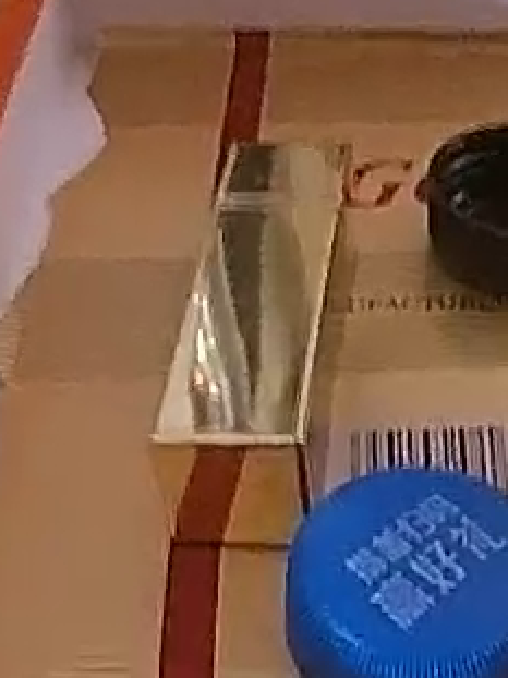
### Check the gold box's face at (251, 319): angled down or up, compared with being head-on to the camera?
Up.

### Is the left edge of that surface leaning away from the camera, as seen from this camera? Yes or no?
Yes.

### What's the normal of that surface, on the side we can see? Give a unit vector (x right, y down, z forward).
[-0.10, -0.79, -0.60]

